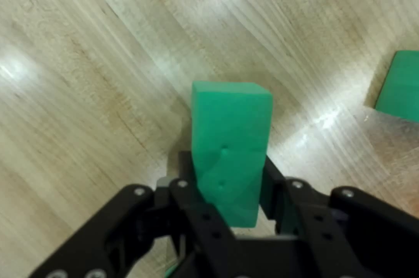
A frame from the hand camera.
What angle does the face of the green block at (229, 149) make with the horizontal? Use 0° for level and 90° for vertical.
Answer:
2°
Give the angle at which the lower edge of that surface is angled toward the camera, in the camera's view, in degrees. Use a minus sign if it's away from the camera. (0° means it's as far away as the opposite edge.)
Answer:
-20
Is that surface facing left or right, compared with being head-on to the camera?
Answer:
Right
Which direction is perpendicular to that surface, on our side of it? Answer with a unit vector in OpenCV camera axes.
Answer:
(0.10, 0.30, -0.95)
